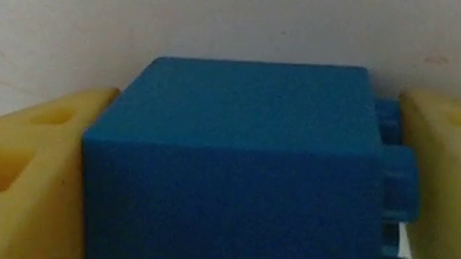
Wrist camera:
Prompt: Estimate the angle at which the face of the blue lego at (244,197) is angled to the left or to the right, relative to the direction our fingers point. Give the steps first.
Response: Normal (right, down, forward): (-0.13, 0.38, -0.91)
Fingers: (0.04, -0.74, 0.67)
Result: left by 6 degrees

